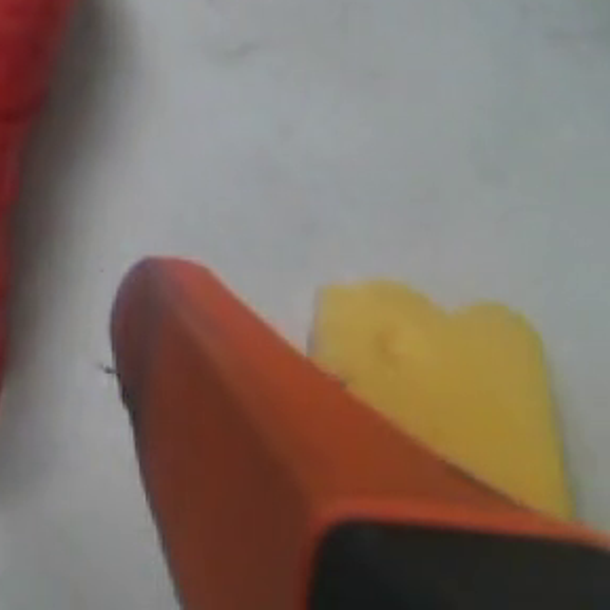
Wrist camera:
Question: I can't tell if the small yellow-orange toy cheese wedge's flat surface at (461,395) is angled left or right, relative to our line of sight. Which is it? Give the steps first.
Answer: Normal (right, down, forward): x=0.29, y=-0.40, z=-0.87
Result: right

